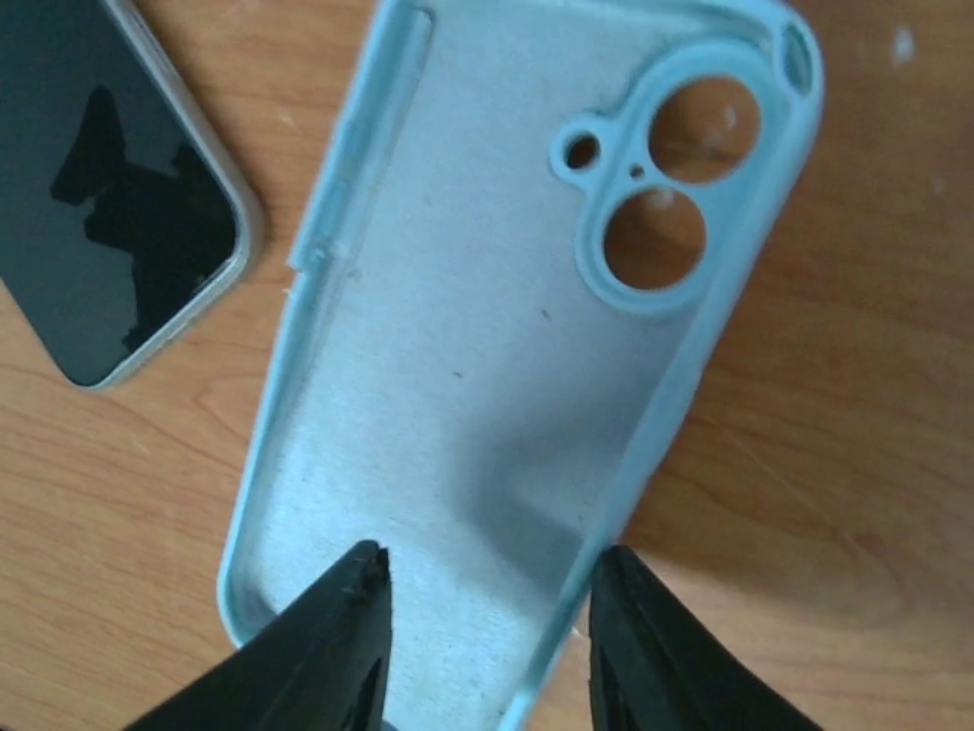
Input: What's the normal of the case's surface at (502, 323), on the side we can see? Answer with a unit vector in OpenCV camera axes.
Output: x=-0.29, y=0.16, z=-0.94
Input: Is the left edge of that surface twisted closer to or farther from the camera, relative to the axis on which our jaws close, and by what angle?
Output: 16 degrees farther
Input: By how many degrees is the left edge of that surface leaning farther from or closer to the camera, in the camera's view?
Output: 16 degrees farther
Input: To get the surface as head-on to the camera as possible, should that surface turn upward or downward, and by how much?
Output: turn it 5 degrees up
